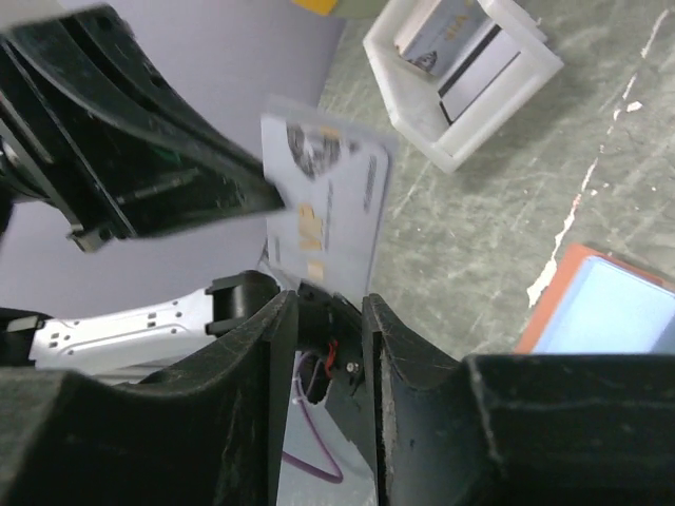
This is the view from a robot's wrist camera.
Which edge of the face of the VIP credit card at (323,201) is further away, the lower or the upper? The lower edge.
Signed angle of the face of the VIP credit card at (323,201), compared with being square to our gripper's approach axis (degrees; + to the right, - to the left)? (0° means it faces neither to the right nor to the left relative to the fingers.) -23
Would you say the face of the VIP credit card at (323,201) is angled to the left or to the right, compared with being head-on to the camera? To the left.
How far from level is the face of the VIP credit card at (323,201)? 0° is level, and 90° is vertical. 54 degrees.
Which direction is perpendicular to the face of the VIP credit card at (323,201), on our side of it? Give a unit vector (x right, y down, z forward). x=-0.40, y=0.59, z=-0.70
